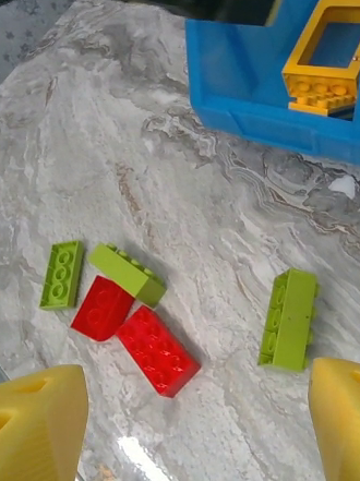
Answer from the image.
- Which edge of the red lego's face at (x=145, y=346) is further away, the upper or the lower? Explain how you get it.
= Normal (right, down, forward): [-0.38, -0.39, -0.84]
Result: Upper
